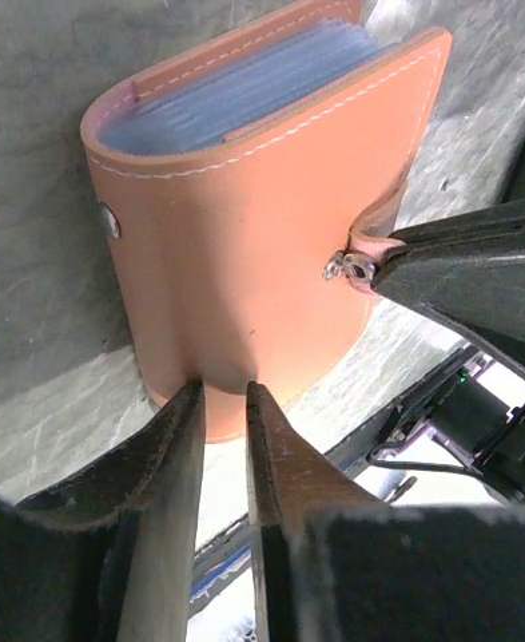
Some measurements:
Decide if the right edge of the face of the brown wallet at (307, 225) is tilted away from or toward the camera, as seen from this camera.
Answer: away
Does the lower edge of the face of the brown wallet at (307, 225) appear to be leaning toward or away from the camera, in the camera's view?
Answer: away
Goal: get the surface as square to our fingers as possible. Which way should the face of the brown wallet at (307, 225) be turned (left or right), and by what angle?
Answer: turn it 40 degrees left
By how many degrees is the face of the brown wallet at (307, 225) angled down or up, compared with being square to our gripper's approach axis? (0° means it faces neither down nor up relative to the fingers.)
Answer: 1 degree down
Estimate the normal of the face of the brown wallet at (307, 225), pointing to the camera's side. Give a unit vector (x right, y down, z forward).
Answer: x=0.65, y=0.61, z=-0.46
